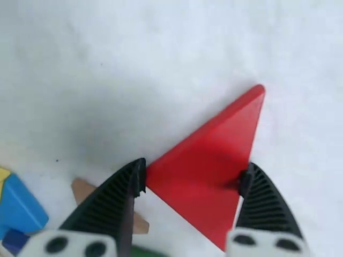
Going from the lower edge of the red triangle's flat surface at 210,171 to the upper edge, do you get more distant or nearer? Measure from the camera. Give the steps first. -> Normal (right, down, forward): [-0.03, 0.52, -0.85]
Result: nearer
